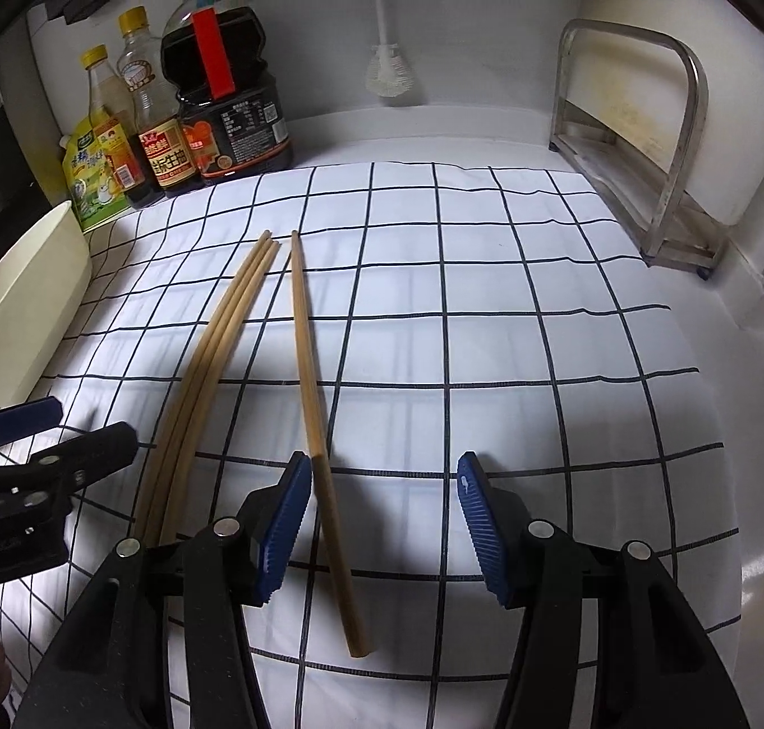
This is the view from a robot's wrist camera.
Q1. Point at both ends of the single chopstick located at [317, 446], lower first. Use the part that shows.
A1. [359, 657] and [296, 230]

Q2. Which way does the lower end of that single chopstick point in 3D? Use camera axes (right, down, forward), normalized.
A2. [0.21, 0.80, -0.57]

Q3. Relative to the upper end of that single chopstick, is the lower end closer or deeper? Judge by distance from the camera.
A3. Closer.

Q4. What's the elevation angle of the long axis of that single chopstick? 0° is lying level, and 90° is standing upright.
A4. 1 deg.

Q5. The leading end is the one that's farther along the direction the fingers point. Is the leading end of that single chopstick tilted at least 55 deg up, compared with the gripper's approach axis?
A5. No.

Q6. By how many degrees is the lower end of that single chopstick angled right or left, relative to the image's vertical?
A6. 8 deg right.

